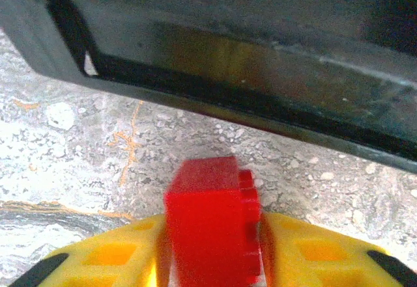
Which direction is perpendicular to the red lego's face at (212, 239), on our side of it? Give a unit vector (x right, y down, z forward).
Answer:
[-0.08, 0.30, -0.95]
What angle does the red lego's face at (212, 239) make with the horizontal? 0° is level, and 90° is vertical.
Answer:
4 degrees
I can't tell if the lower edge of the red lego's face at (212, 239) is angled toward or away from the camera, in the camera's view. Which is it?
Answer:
Away
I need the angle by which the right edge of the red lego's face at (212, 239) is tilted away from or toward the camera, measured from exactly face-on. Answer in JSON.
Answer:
{"direction": "toward", "degrees": 5}
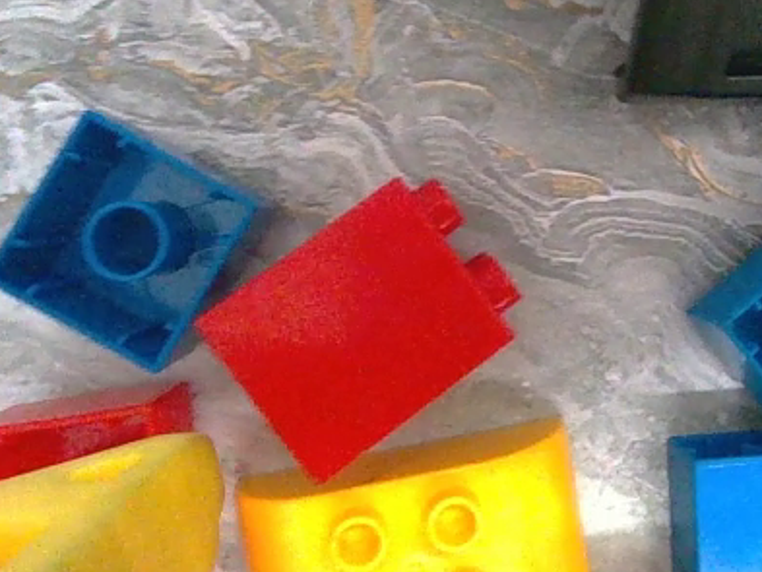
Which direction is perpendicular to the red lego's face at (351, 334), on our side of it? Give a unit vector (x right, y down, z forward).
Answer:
[-0.06, 0.09, -0.99]
